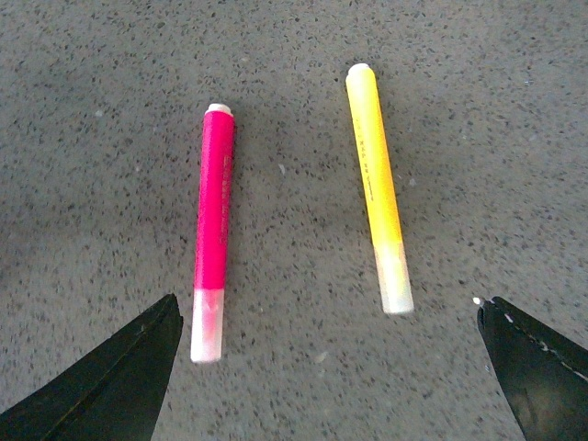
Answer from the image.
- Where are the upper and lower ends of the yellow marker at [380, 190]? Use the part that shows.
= [358, 64] and [400, 313]
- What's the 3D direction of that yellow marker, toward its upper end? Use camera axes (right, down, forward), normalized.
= [-0.14, -0.99, 0.08]
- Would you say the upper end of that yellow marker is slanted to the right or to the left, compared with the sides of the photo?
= Left.
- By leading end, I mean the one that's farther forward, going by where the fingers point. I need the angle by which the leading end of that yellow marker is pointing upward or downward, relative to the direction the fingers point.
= 56 degrees up.
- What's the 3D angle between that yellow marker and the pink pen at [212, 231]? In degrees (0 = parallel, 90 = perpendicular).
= 10 degrees.
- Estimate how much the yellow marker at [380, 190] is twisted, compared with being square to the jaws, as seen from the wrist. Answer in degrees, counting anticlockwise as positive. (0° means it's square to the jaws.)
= 11
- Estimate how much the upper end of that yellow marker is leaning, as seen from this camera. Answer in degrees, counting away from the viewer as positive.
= 8
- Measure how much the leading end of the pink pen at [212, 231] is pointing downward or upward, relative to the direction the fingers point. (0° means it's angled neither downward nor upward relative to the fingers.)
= 55 degrees up.
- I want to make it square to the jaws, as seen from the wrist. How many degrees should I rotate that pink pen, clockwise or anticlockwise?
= Turn it 1 degree anticlockwise.
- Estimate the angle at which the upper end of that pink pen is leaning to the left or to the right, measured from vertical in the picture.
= 3 degrees right.
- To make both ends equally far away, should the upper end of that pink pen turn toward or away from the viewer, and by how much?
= Turn it 4 degrees toward the viewer.
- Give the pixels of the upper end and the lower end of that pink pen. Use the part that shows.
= [220, 104] and [206, 362]
